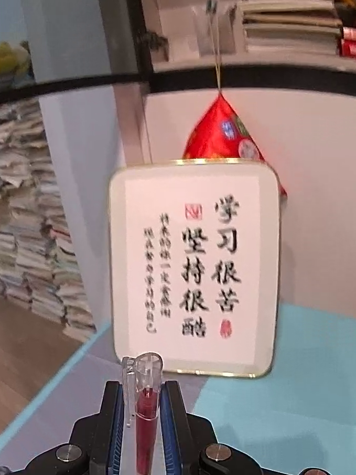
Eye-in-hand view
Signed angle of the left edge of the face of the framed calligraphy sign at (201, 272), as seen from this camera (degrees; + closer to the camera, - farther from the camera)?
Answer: -6
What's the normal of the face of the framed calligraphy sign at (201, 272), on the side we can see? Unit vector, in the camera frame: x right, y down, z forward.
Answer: (-0.18, 0.00, -0.98)
